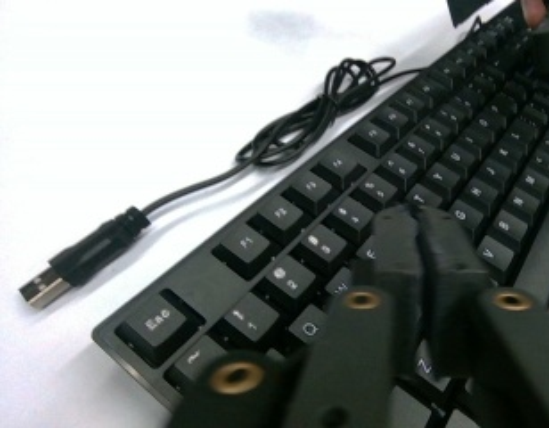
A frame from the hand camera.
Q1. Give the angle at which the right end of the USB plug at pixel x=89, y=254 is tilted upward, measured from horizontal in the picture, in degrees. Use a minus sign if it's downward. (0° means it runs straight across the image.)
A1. 37

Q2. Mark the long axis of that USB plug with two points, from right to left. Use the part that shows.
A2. x=142, y=214 and x=26, y=302

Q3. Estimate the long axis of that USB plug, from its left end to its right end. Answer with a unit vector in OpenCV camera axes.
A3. x=0.68, y=-0.66, z=0.33

